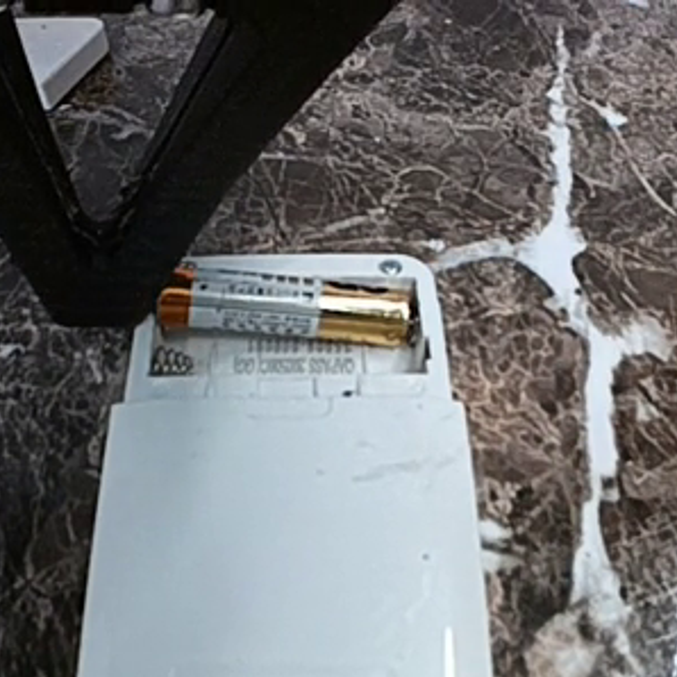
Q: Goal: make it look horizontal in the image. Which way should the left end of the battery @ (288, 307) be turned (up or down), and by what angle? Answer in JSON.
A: {"turn": "down", "degrees": 5}
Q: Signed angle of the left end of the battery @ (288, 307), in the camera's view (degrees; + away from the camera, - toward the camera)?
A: 4
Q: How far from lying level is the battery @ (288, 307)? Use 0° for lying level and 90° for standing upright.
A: 6 deg
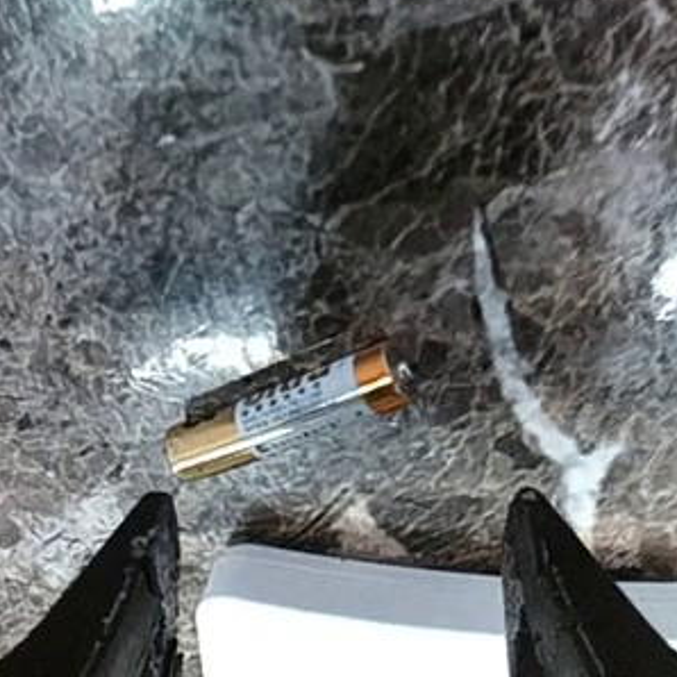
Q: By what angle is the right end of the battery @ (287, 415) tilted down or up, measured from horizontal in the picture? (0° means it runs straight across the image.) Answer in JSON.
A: {"direction": "up", "degrees": 20}
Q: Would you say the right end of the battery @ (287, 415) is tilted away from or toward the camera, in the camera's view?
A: toward
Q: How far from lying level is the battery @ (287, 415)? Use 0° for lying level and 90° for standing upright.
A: 0 deg
